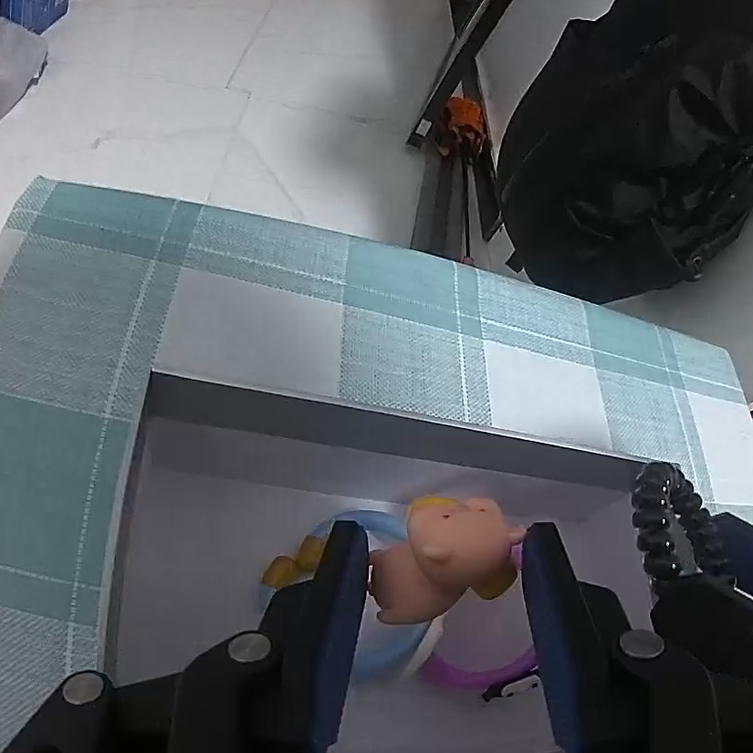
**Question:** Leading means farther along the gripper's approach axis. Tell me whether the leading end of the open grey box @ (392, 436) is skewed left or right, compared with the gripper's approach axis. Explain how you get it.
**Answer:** Ends: right (640, 476); left (146, 390)
Axis, left to right (right, down, forward): [0.94, 0.20, 0.29]
Fingers: [0.10, -0.22, 0.97]
Result: right

